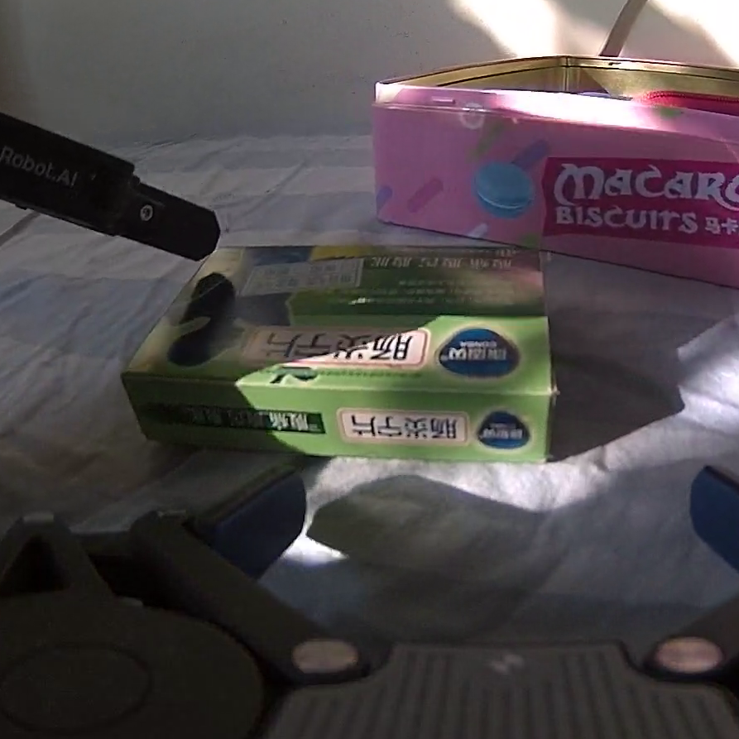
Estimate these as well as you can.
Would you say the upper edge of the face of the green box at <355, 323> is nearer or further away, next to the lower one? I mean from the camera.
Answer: Further away
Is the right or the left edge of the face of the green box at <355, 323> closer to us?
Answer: Right
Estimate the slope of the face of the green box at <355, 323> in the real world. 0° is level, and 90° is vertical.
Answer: 4 degrees
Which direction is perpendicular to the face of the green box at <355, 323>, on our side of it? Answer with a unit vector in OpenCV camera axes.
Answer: [-0.14, -0.76, -0.63]
